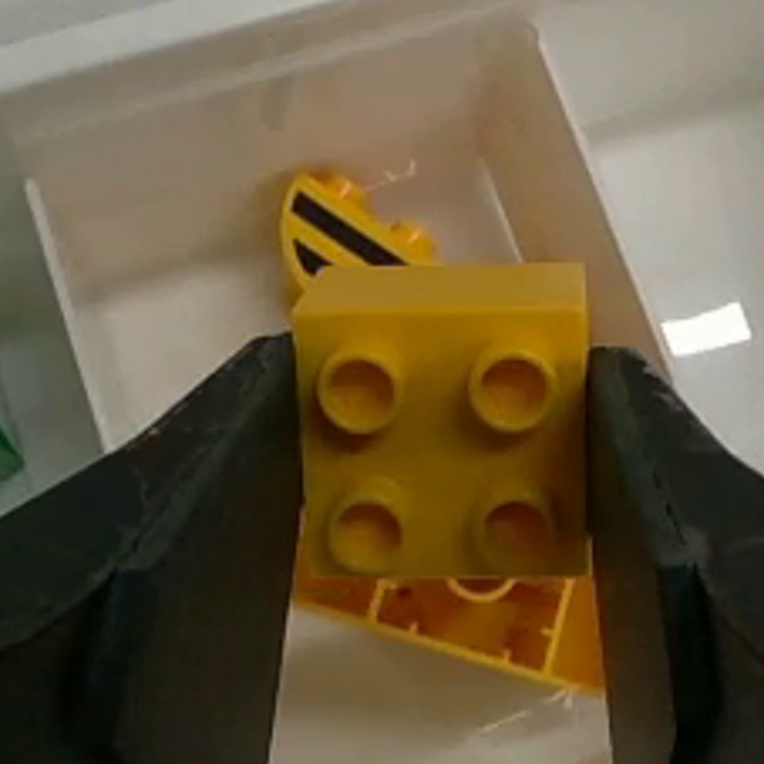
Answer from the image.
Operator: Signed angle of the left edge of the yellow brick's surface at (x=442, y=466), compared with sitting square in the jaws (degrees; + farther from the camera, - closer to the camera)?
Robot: 2
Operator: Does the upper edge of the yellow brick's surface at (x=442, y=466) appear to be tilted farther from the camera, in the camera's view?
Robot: no
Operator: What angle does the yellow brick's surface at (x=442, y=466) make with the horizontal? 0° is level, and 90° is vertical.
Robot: 29 deg
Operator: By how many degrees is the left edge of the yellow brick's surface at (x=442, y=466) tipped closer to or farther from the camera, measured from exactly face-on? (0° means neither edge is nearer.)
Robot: farther from the camera by 5 deg
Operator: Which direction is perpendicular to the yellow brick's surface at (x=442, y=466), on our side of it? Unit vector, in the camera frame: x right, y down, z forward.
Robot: [-0.13, 0.28, -0.95]
